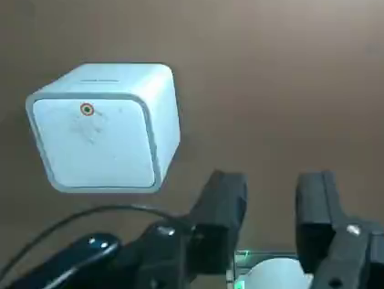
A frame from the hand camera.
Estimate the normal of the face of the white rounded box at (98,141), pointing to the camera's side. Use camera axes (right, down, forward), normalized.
x=-0.22, y=0.55, z=-0.80

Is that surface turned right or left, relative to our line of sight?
Left

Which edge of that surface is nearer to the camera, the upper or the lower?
The upper edge

